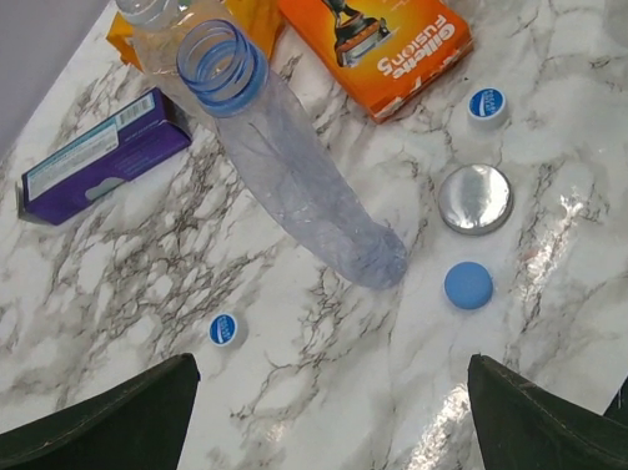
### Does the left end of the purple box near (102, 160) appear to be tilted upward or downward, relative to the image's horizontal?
down

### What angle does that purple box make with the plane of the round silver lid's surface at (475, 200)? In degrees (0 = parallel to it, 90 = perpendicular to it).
3°

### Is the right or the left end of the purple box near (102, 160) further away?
left

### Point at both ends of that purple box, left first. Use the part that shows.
(16, 213) and (181, 112)

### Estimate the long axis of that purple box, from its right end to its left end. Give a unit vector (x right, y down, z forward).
[-0.87, 0.43, 0.24]

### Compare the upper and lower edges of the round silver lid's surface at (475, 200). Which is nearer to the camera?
lower

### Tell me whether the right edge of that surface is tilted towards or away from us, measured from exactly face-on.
towards

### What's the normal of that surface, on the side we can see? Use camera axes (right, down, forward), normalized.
[-0.44, -0.31, -0.84]

